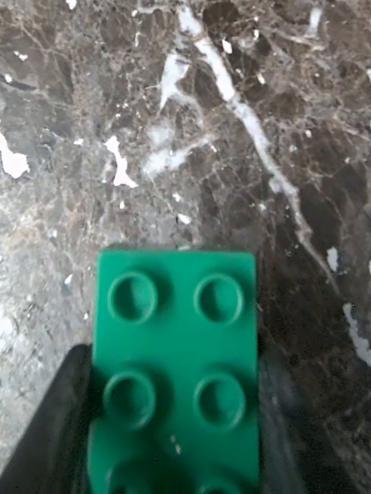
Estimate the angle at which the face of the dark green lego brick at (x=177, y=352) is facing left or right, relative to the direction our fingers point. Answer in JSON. {"direction": "left", "degrees": 3}
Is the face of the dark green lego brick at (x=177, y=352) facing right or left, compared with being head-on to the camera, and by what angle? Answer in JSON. {"direction": "left", "degrees": 1}
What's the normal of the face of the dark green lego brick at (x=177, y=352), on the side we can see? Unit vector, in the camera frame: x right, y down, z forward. x=0.00, y=0.00, z=-1.00
